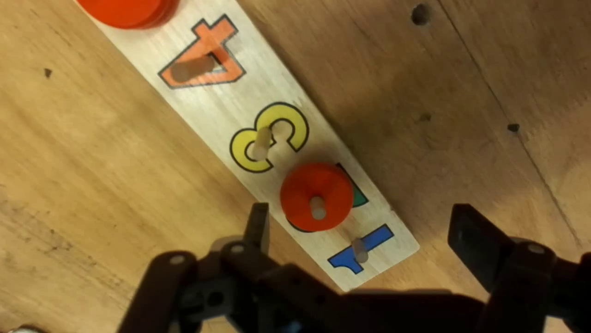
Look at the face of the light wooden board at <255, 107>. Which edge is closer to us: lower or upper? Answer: Upper.
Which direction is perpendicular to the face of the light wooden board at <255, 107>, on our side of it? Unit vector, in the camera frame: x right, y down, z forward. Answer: x=0.00, y=0.38, z=-0.92
